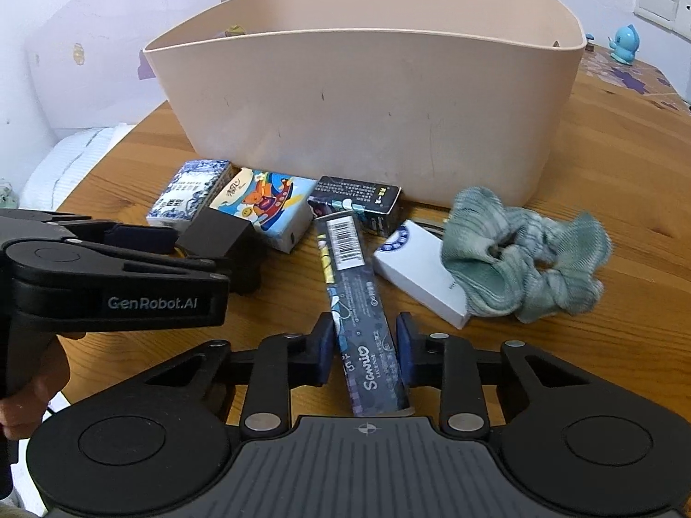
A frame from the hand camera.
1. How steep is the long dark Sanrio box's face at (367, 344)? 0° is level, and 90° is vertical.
2 degrees
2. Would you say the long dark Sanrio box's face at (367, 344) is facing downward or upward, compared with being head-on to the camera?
up
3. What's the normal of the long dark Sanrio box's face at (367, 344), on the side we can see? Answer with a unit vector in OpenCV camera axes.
(-0.13, -0.60, -0.79)
